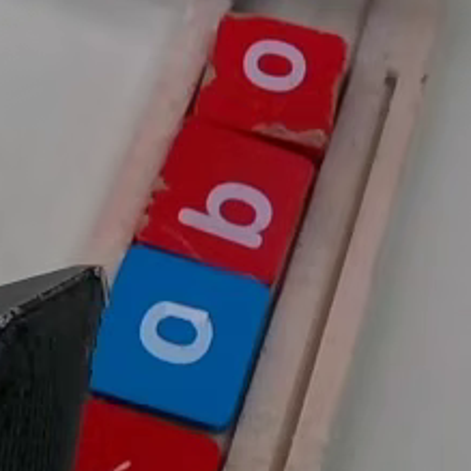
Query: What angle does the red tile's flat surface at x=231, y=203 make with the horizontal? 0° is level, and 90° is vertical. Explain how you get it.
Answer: Normal (right, down, forward): x=0.08, y=-0.37, z=-0.92
Up: x=0.09, y=-0.38, z=-0.92
Result: 1 degree
